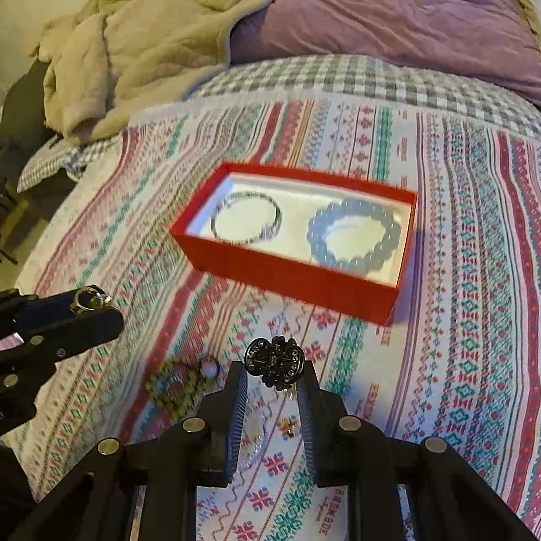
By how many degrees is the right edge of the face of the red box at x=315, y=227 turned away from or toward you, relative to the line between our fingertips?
toward by 14 degrees
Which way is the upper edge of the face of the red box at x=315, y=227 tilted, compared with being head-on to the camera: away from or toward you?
away
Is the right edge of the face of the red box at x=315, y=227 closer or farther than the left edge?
closer
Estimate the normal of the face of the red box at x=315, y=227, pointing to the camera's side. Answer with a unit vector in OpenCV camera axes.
(-0.25, -0.47, -0.84)
